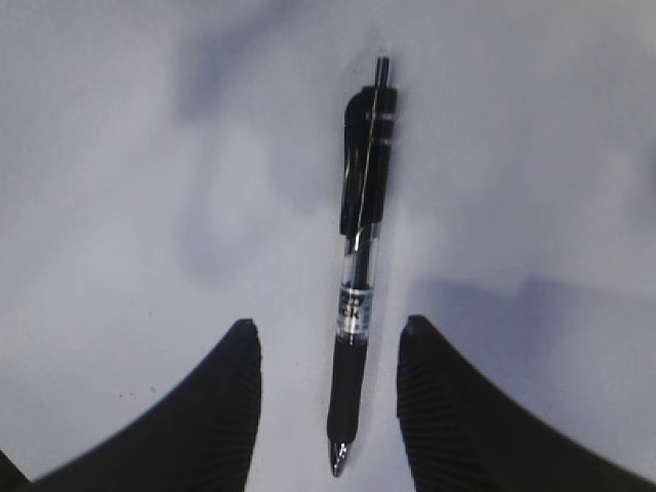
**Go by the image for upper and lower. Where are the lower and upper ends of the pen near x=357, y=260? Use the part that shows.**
x=339, y=476 and x=375, y=57

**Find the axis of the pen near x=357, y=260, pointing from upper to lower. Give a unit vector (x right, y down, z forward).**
[-0.07, 0.97, 0.22]

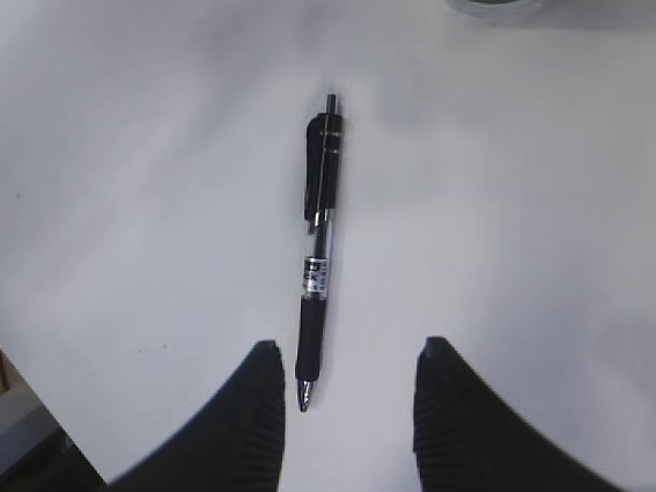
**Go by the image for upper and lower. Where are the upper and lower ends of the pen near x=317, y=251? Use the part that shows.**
x=328, y=93 and x=305, y=411

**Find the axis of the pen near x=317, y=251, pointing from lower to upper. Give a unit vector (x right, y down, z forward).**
[0.07, -0.99, -0.08]

